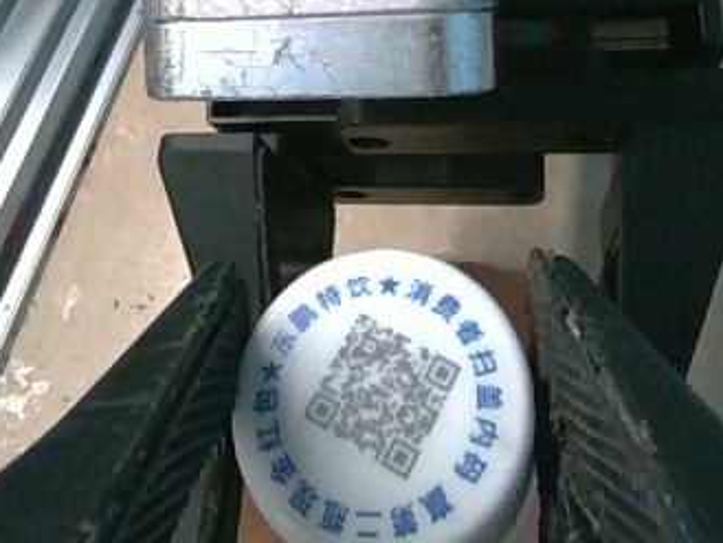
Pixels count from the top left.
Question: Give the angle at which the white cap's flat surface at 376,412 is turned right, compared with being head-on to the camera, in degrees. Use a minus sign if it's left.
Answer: -5

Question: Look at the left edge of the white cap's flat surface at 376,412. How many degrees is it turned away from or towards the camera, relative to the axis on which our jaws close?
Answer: Away by 4 deg

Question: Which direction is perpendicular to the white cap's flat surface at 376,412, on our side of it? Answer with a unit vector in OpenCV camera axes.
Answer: (-0.11, -0.15, -0.98)

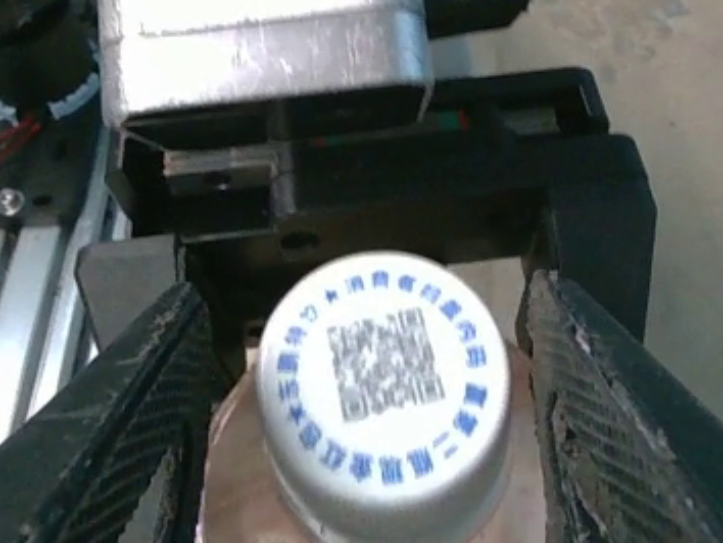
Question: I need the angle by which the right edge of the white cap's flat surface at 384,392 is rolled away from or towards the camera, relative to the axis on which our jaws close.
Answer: Towards by 3 deg

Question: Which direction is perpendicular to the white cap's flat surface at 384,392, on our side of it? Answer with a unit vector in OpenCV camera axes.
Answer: (-0.07, -0.33, -0.94)

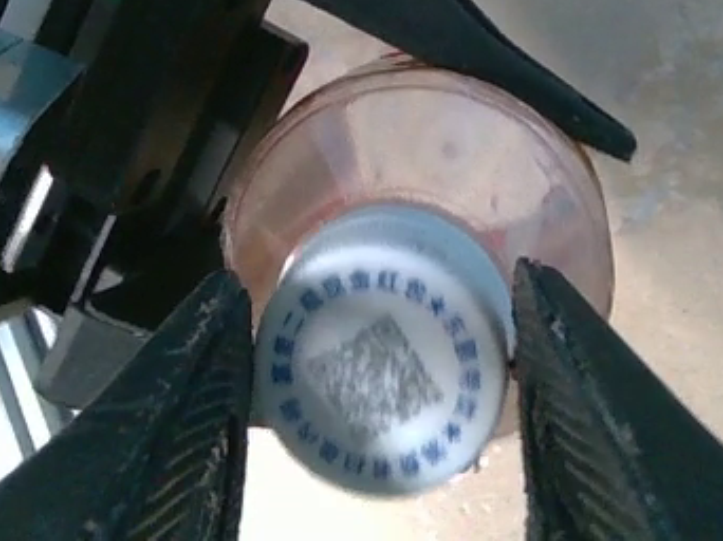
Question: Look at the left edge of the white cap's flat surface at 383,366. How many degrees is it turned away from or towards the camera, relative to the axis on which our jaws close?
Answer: Away by 4 deg

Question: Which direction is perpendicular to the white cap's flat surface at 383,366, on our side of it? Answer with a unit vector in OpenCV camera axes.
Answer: (-0.10, 0.23, -0.97)

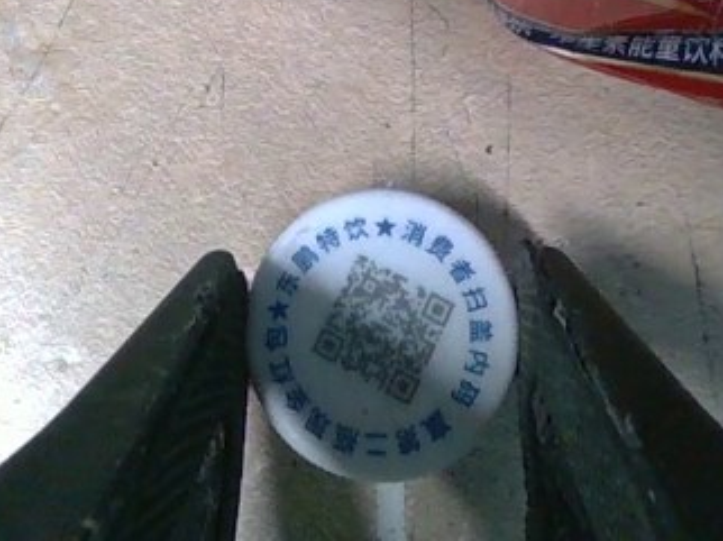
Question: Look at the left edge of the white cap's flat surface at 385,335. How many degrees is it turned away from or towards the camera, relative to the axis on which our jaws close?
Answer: Away by 2 deg

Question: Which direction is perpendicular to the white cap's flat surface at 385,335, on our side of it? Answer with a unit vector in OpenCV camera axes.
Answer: (-0.06, -0.05, -1.00)

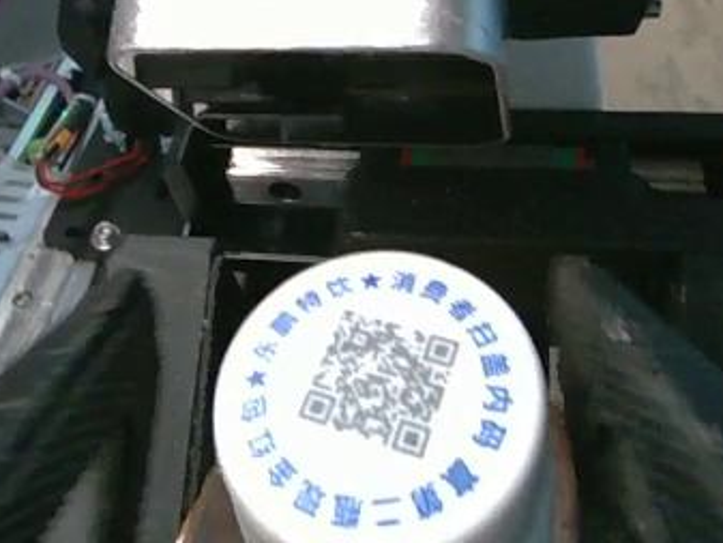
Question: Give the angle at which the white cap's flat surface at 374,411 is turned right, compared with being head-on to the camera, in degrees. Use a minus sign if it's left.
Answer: -6

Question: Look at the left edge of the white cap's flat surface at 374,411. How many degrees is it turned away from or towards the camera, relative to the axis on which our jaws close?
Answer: Away by 6 deg

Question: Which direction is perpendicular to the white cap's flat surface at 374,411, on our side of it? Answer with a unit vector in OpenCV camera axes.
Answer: (-0.11, -0.45, -0.89)

